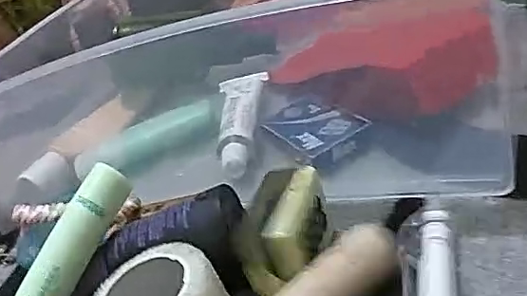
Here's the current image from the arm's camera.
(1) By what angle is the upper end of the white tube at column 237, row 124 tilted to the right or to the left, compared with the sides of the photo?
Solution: To the right by 7 deg
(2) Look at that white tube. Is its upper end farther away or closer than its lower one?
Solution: Closer
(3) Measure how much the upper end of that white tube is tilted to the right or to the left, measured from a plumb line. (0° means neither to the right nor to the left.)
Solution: To the right by 23 deg
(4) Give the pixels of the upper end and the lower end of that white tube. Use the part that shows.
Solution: column 245, row 70 and column 231, row 178
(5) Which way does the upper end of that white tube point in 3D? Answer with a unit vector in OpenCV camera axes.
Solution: (0.11, -0.74, -0.66)
